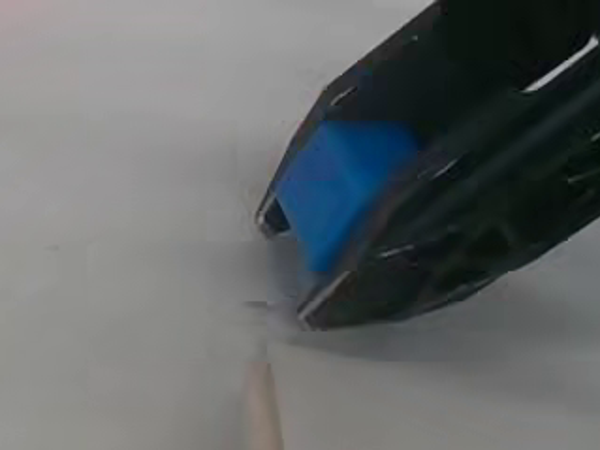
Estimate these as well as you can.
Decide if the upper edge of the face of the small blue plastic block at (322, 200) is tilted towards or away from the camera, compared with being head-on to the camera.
Away

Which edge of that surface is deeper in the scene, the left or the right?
Left

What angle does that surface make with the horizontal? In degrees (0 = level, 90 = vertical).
65°

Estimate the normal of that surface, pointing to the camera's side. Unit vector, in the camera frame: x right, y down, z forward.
x=-0.78, y=-0.29, z=-0.55

